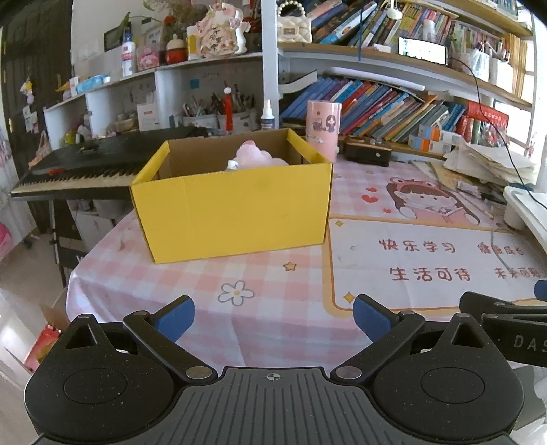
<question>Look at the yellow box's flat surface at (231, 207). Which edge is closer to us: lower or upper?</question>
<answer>Upper.</answer>
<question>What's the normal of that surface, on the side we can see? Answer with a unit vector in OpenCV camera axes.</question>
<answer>(0.18, 0.53, -0.83)</answer>
